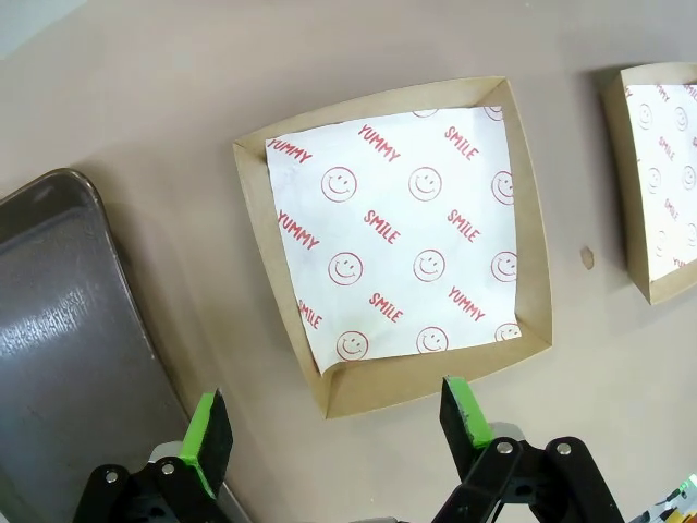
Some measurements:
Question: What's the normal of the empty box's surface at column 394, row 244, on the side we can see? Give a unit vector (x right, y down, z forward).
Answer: [0.07, 0.22, -0.97]

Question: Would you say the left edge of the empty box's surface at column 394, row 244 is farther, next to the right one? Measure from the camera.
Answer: No.

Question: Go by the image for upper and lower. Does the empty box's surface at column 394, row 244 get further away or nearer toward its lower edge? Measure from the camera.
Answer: Further away.

